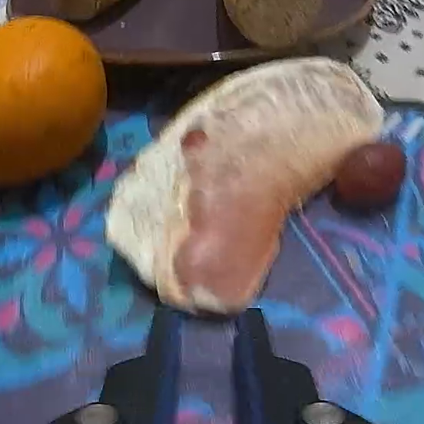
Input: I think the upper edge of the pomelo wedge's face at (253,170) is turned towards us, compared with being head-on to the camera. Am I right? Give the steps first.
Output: Normal (right, down, forward): (0.23, -0.32, -0.92)
Result: no
